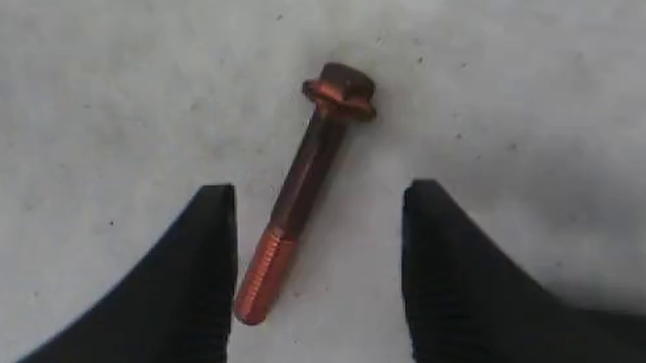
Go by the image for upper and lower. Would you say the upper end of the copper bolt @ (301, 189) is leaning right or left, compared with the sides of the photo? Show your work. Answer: Ends: upper (352, 68); lower (246, 324)
Result: Right.
